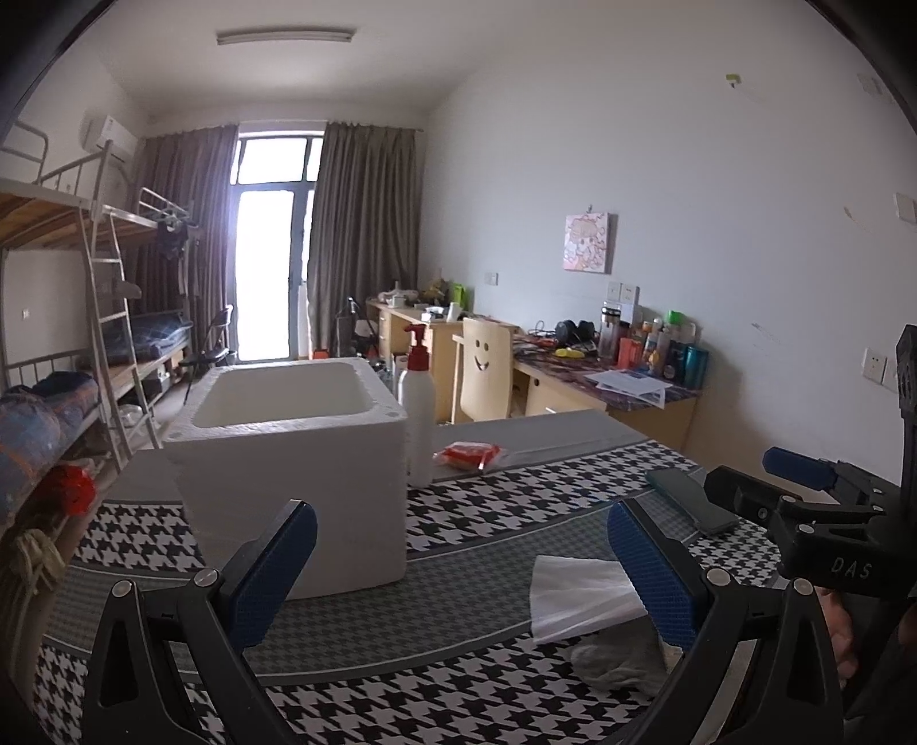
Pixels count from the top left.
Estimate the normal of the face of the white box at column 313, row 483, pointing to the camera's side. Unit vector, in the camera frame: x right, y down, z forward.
(0.43, 0.28, -0.86)
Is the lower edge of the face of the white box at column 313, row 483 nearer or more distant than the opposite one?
more distant
